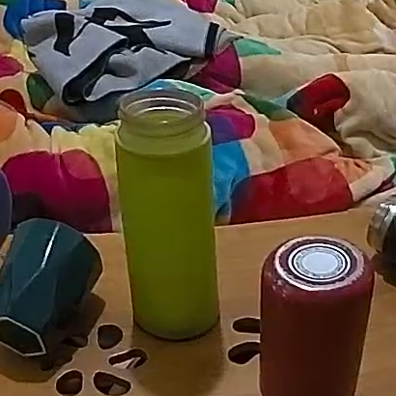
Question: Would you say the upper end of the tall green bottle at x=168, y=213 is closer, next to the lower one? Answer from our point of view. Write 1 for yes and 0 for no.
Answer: 1

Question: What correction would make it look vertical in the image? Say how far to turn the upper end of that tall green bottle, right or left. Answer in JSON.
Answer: {"turn": "right", "degrees": 5}

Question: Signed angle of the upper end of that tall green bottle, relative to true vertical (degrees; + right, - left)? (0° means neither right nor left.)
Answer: -2

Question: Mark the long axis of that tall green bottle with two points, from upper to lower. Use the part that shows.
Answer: x=158, y=86 and x=181, y=339

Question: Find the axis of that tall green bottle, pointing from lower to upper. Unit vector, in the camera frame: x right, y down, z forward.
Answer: x=-0.05, y=-0.86, z=-0.51

